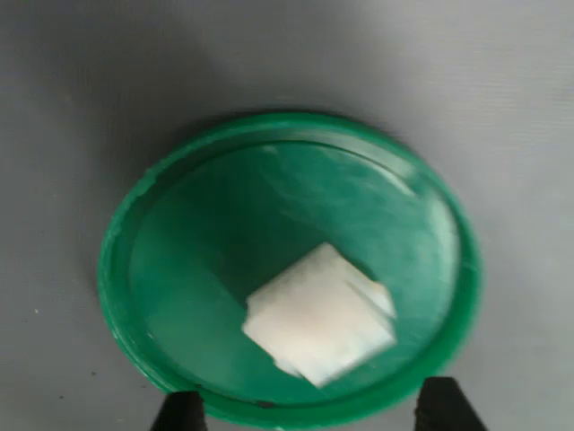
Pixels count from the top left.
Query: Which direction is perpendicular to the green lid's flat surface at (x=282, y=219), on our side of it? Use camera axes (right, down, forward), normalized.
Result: [-0.01, 0.49, -0.87]
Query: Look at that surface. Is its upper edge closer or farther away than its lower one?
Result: Closer.
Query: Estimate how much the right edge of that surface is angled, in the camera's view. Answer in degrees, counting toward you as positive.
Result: 1
